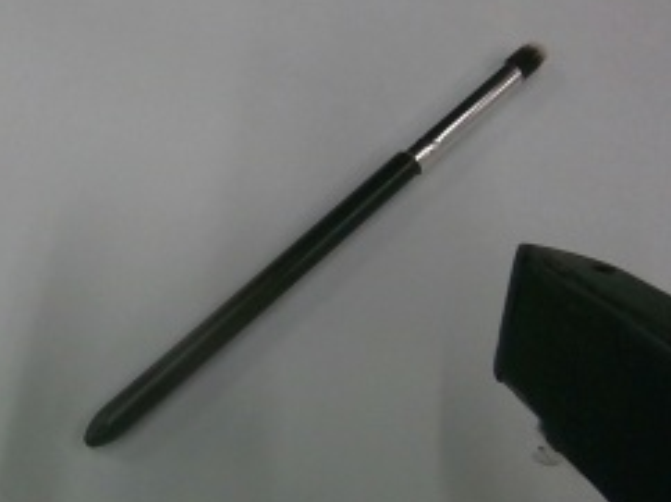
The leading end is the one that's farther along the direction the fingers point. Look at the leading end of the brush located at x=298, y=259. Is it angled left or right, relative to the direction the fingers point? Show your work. Ends: right x=539, y=48; left x=86, y=444
Axis, left to right (right, down, forward): x=0.67, y=-0.61, z=0.42
Fingers: x=-0.27, y=-0.35, z=0.90
Result: right
